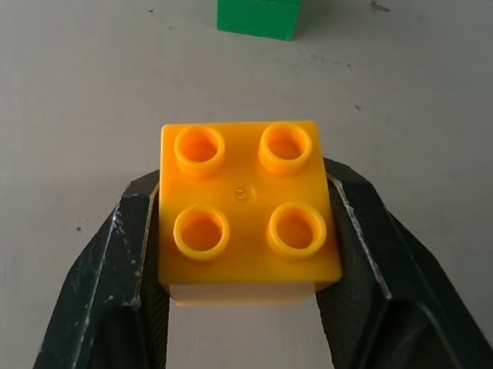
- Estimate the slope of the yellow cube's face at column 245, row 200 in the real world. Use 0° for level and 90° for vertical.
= 0°.
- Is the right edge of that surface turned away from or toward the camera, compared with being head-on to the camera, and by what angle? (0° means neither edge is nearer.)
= Away by 3°.
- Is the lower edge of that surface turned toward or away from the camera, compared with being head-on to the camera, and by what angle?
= Toward by 20°.
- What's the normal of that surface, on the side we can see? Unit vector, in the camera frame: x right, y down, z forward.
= x=0.05, y=-0.38, z=-0.93
